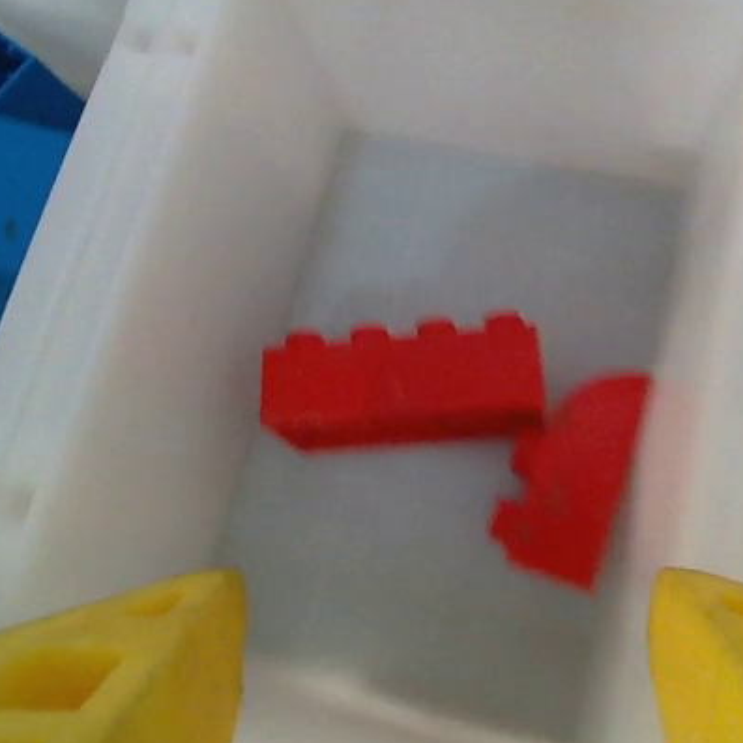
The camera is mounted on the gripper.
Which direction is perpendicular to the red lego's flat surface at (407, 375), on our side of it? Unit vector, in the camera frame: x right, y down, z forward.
x=-0.24, y=-0.23, z=-0.94
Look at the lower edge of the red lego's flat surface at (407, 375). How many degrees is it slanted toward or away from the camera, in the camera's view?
13° toward
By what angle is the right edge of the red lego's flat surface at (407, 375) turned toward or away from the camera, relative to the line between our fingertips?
8° toward
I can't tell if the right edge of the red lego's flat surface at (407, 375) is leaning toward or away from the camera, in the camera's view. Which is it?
toward
